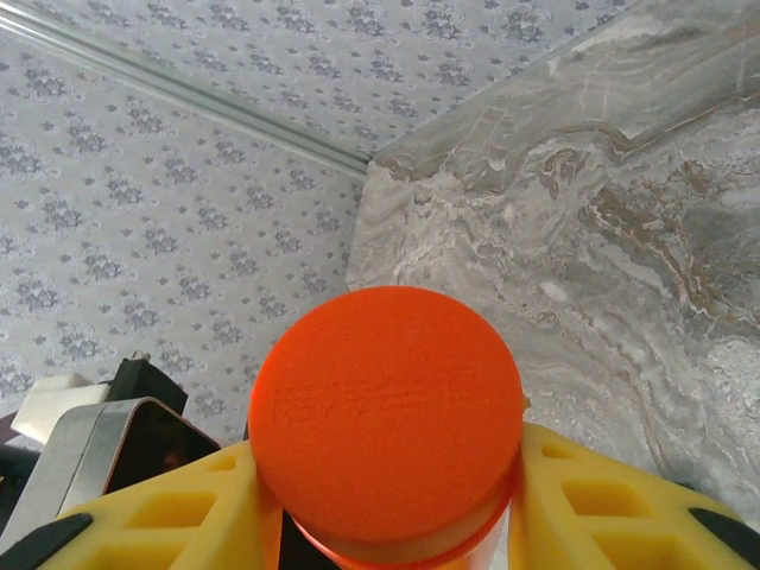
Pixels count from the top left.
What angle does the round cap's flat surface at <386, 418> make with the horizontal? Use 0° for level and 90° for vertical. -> 53 deg
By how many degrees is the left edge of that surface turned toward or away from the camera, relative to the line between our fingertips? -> 4 deg away from the camera
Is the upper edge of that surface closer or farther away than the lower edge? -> Farther away
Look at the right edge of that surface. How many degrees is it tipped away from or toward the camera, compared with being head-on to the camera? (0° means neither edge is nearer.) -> 5 deg toward the camera
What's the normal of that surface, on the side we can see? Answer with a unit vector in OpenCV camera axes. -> (-0.09, -0.58, -0.81)
